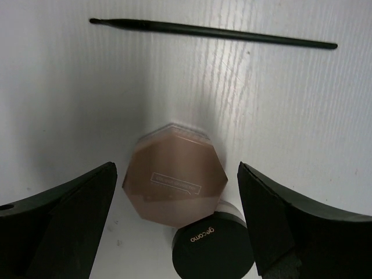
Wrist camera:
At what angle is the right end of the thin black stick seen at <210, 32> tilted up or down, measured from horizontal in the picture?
6° down

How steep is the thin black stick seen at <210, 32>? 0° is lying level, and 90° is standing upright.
0°

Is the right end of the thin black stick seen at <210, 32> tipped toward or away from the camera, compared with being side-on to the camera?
away

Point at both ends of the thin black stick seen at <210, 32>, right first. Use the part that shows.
<337, 47> and <89, 20>

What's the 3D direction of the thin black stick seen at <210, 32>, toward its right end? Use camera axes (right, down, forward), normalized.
[0.99, 0.07, 0.08]

